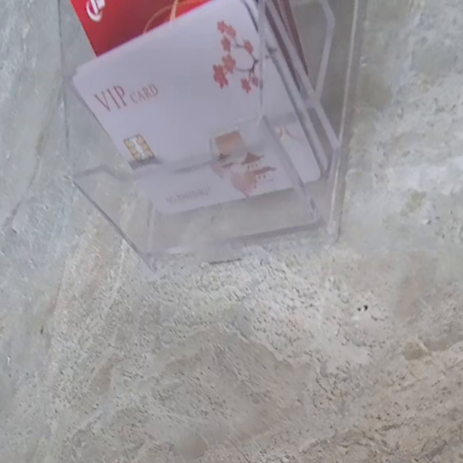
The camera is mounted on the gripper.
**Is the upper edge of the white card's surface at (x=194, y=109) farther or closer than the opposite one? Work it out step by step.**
Normal (right, down, forward): [-0.46, 0.61, -0.65]
Result: closer

